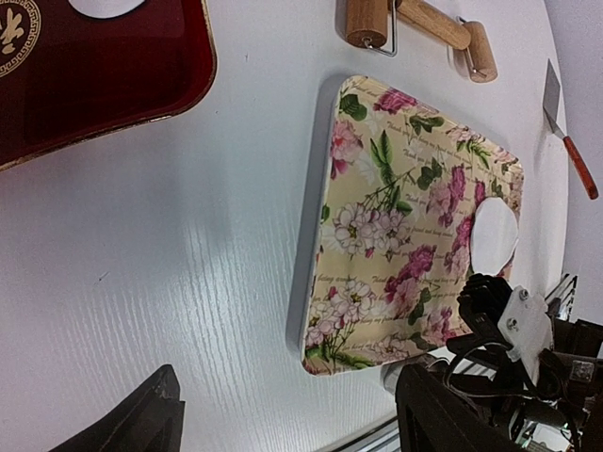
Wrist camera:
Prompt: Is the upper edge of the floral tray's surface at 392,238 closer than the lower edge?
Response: yes

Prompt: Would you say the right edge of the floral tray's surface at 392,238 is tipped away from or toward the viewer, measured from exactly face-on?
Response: away

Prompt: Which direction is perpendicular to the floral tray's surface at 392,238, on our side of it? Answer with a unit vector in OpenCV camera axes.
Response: [0.48, 0.12, -0.87]

